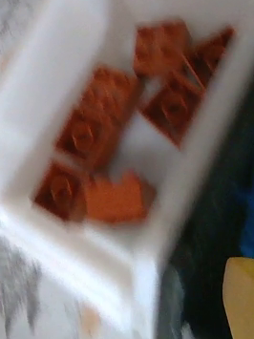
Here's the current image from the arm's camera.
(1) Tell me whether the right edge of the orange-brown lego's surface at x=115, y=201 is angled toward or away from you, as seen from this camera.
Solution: Toward.
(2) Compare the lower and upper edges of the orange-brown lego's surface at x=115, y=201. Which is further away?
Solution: The upper edge.
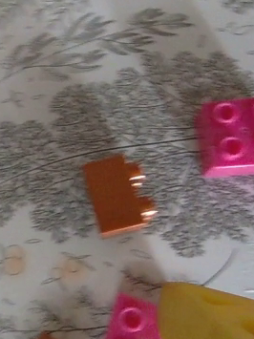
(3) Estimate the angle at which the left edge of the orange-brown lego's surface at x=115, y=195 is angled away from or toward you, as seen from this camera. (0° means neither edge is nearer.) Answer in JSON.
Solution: {"direction": "toward", "degrees": 1}
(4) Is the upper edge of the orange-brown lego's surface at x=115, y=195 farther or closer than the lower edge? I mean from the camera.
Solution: Farther.
